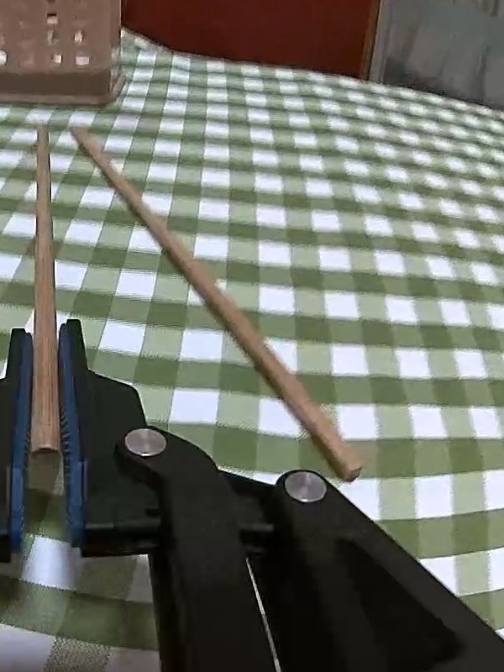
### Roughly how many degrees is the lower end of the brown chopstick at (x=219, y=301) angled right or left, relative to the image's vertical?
39 deg right

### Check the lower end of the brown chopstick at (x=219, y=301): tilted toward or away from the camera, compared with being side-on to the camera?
toward

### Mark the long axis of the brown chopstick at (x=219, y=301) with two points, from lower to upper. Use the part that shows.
(x=355, y=477) and (x=72, y=130)

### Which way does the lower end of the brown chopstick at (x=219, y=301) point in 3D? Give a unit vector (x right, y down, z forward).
[0.57, 0.69, -0.45]

